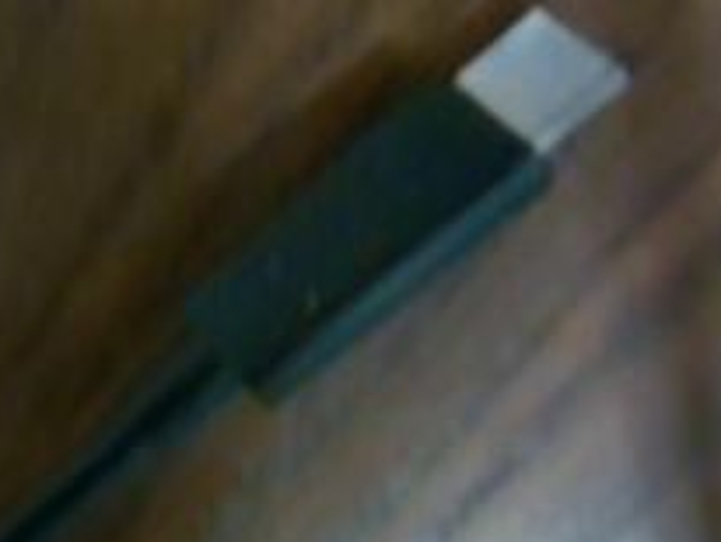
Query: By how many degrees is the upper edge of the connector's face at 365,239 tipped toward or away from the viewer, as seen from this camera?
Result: 12° away
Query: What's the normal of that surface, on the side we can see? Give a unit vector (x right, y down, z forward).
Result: x=0.00, y=-0.19, z=-0.98
